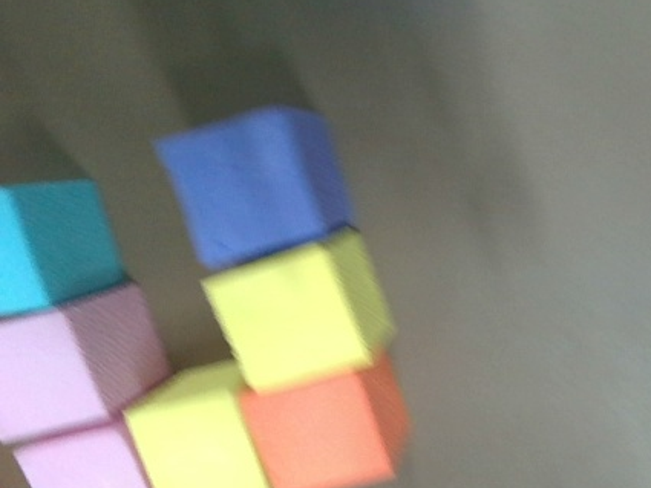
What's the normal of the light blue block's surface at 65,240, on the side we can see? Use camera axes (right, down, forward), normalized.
[0.92, -0.18, -0.34]
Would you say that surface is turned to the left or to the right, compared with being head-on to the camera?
right
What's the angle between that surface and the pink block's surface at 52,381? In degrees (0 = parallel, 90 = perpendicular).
88°
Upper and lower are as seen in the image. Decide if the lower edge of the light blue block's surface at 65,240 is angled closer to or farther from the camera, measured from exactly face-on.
closer
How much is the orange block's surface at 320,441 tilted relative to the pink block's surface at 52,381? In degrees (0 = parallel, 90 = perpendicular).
0°
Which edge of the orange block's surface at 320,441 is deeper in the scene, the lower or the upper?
lower
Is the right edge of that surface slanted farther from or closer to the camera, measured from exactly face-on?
closer
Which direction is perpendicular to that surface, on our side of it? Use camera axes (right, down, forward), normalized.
[-0.28, 0.14, -0.95]
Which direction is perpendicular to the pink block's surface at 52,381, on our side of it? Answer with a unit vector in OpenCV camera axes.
[-0.28, 0.14, -0.95]
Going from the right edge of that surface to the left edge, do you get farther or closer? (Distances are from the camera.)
farther
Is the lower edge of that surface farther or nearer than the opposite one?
farther
